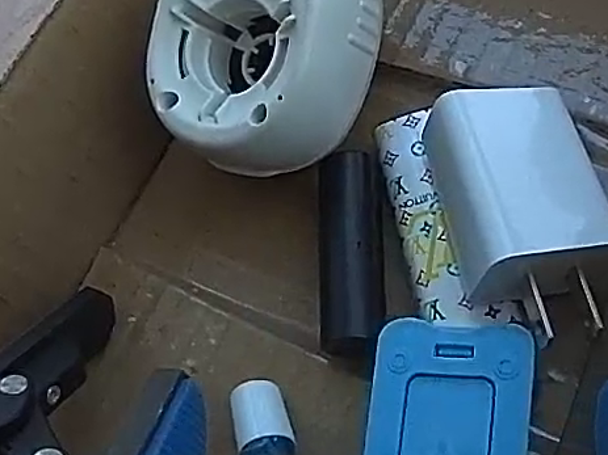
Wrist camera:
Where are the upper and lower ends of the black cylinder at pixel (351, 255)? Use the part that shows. (349, 148) and (354, 361)
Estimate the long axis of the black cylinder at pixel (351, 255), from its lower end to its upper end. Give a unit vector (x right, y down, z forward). [0.01, -0.90, 0.44]
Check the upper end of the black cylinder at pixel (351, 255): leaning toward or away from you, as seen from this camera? Away.
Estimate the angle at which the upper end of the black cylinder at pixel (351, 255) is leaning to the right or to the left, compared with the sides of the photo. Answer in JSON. {"direction": "left", "degrees": 1}
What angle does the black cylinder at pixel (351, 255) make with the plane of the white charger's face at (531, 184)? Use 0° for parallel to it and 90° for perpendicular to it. 6°.
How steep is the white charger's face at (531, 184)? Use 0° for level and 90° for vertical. 26°.
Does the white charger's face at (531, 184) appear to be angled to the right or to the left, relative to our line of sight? Right.
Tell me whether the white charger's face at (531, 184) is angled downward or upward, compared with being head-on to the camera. Up.
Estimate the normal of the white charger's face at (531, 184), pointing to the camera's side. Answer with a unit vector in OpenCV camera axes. [0.14, -0.52, -0.84]
